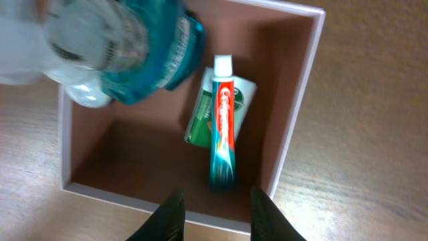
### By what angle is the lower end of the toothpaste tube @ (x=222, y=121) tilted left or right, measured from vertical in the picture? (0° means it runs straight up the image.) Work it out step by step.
Ends: lower (x=223, y=188); upper (x=222, y=55)
Result: 0 deg

